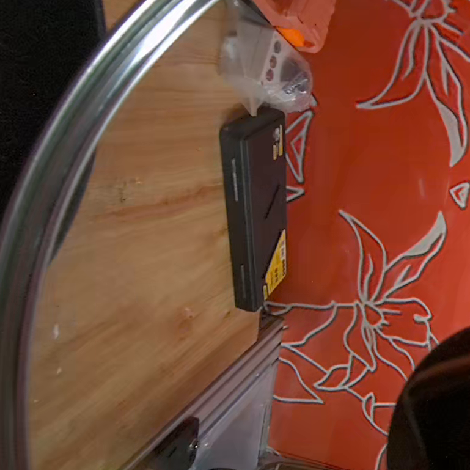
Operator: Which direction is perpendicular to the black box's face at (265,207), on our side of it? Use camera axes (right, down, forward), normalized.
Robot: [0.85, 0.25, -0.47]
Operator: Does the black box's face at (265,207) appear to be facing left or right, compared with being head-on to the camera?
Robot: right
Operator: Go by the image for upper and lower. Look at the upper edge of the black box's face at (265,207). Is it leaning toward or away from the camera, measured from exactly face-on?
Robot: toward
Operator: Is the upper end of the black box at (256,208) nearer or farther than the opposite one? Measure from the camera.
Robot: nearer
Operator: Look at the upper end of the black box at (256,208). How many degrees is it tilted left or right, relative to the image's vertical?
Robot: 2 degrees left
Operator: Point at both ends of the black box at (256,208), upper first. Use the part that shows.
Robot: (252,105) and (260,309)
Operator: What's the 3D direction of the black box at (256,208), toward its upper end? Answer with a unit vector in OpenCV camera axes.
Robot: [-0.06, -0.83, -0.56]
